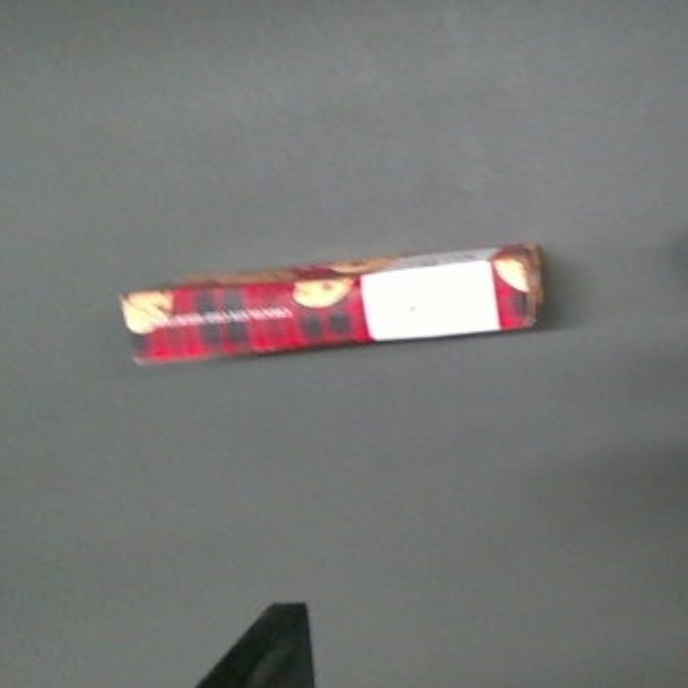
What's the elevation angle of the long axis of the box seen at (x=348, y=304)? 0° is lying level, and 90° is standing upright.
7 degrees
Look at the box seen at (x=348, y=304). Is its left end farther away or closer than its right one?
farther away
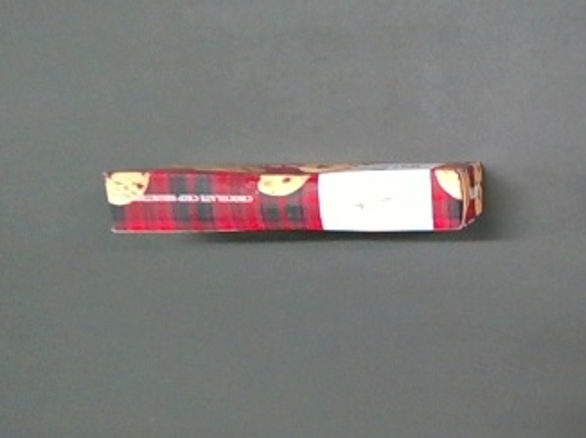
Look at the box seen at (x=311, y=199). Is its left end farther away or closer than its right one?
farther away
